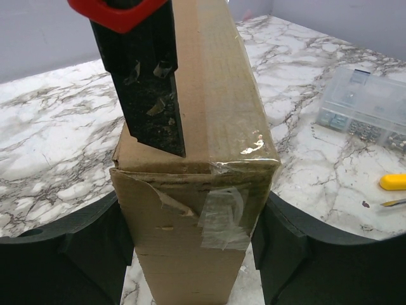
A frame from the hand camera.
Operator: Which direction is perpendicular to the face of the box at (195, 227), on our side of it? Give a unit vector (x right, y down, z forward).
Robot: [0.02, 0.68, -0.73]
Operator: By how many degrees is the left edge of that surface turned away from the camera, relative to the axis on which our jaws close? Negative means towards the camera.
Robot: -2
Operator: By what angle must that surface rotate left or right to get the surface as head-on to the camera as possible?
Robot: turn it 1° left
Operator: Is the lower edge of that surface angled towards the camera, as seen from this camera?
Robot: no
